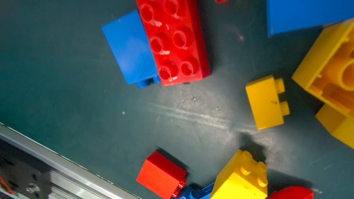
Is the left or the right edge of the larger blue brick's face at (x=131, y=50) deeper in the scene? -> Left
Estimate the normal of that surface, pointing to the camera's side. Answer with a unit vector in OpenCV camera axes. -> [-0.45, 0.22, -0.86]
